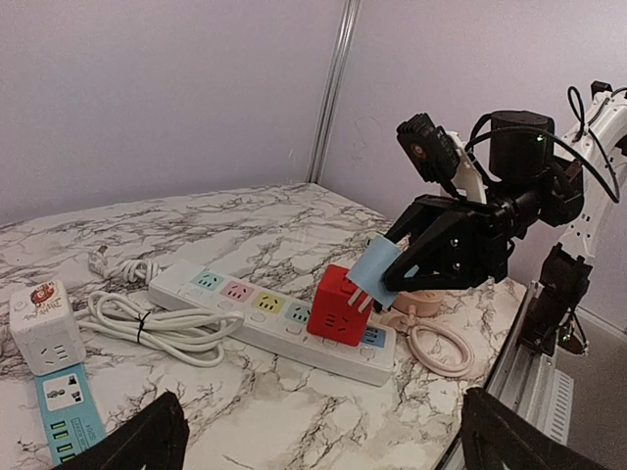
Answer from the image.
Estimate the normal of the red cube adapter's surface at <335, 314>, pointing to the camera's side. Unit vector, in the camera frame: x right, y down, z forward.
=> [-0.32, 0.29, -0.90]
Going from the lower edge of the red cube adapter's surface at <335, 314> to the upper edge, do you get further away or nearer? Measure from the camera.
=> nearer
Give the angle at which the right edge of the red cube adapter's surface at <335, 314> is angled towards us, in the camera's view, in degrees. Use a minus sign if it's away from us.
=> 17
